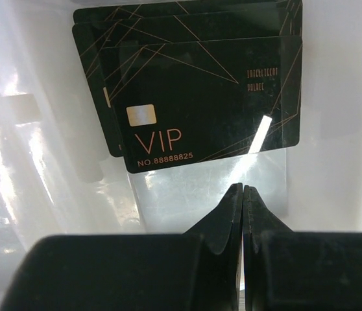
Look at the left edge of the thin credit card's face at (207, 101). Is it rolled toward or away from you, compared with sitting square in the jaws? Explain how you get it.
Normal (right, down, forward): x=0.09, y=0.39, z=-0.92
Line between the fingertips: x=0.98, y=0.00, z=-0.22
Result: toward

